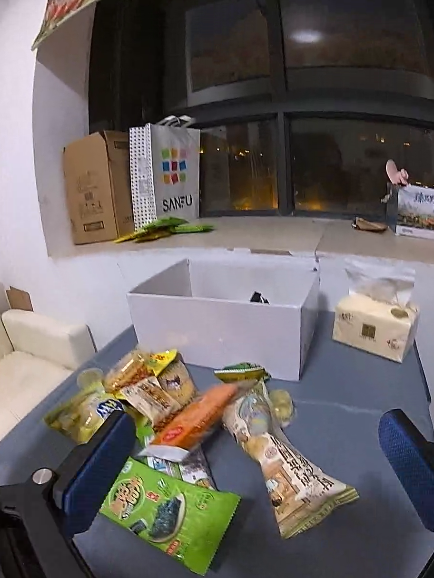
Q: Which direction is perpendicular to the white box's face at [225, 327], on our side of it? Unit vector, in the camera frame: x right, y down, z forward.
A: x=-0.41, y=0.37, z=-0.83
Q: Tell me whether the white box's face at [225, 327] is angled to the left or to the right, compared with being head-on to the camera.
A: To the left
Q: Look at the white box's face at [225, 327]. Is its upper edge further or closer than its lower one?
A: Closer
